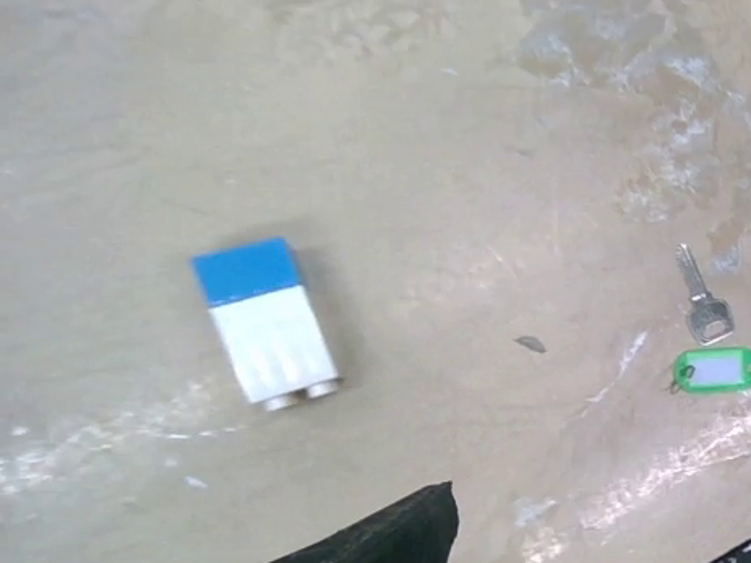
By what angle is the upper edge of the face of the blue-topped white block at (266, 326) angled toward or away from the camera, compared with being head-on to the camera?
away by 4 deg

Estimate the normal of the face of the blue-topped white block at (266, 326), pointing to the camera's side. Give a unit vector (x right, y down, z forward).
x=-0.02, y=-0.13, z=-0.99

